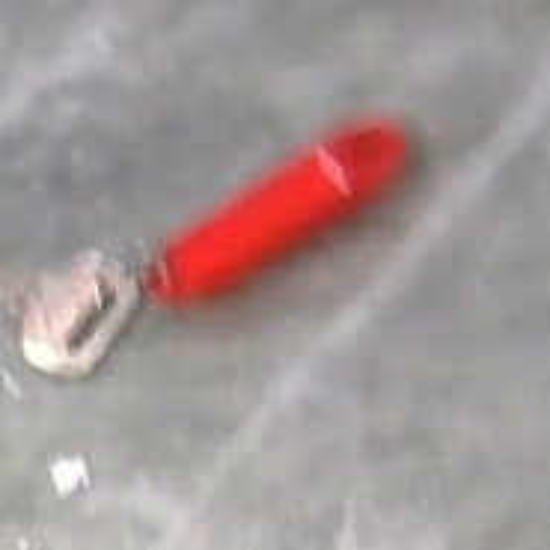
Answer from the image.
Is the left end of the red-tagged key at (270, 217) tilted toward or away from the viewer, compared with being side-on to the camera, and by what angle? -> 5 degrees toward the viewer
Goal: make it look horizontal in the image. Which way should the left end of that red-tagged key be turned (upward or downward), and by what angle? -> Turn it 34 degrees upward
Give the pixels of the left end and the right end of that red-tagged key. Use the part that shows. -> (151, 296) and (403, 129)
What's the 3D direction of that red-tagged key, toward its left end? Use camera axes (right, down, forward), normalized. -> [-0.84, 0.54, -0.06]
